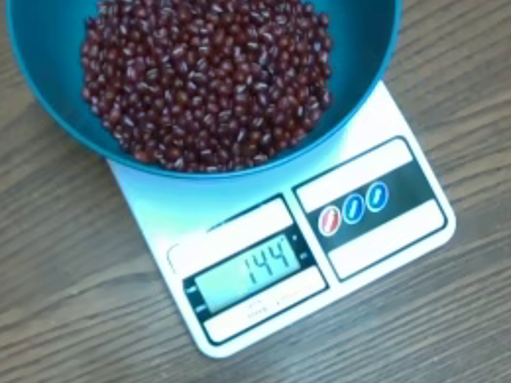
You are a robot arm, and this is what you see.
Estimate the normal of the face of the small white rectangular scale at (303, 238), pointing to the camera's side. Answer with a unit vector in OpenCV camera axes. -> [0.07, -0.15, -0.99]
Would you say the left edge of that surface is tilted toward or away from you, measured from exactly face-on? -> Toward me.
